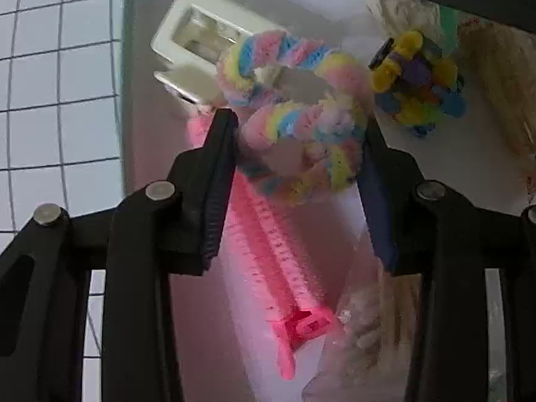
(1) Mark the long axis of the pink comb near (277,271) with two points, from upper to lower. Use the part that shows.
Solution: (236,171) and (323,367)
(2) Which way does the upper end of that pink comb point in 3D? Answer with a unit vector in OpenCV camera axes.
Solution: x=-0.36, y=-0.93, z=0.04
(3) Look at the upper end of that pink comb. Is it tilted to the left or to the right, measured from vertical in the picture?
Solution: to the left
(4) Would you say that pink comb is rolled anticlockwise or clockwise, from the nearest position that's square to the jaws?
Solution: anticlockwise
